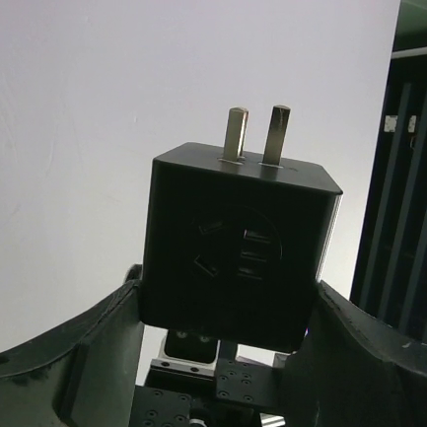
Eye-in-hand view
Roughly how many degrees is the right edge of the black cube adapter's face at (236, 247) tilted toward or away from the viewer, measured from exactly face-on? 4 deg toward the viewer
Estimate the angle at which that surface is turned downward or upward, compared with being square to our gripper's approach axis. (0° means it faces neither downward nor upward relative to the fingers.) 34 deg upward
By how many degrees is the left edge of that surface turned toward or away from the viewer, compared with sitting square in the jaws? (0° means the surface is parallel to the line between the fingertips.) 5 deg away from the viewer
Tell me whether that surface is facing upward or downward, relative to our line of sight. downward
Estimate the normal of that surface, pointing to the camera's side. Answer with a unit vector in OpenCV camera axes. [-0.12, 0.21, -0.97]
